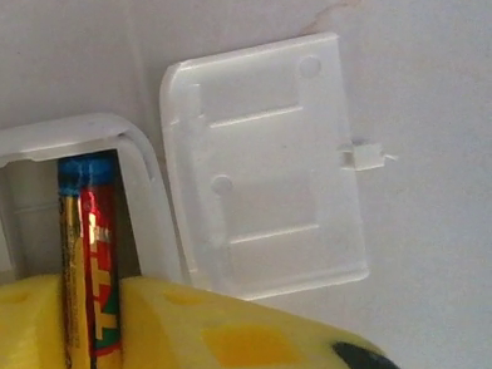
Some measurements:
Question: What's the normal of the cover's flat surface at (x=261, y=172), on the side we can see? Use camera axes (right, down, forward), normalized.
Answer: [0.26, 0.29, -0.92]

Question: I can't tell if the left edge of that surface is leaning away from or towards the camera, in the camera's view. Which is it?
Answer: towards

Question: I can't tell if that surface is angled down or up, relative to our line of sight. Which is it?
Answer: down

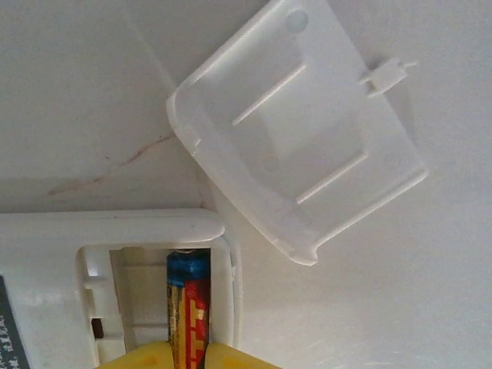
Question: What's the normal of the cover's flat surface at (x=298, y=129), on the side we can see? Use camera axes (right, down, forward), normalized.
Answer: [0.10, 0.40, -0.91]

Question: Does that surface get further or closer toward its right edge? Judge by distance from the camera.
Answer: further

